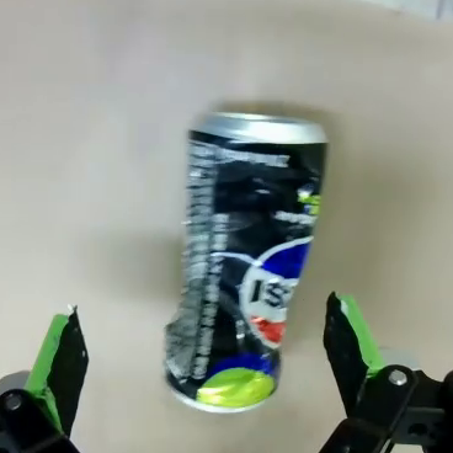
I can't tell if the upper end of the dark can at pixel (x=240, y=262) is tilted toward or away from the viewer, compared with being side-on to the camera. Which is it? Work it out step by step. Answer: Ends: upper (x=266, y=113); lower (x=210, y=410)
Axis, lower to upper (right, down, forward): x=0.16, y=-0.95, z=-0.27
Result: Toward
